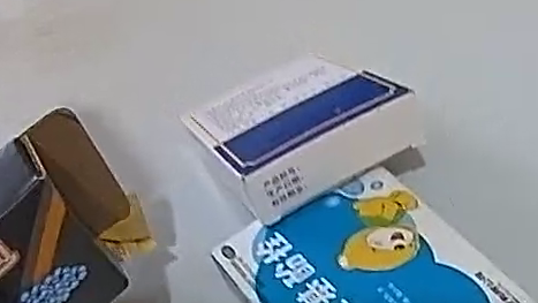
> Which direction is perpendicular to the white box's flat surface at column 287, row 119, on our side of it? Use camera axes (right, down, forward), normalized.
[-0.36, -0.84, -0.41]
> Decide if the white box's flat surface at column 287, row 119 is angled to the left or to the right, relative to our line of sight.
left
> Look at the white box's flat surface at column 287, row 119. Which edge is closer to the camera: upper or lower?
lower
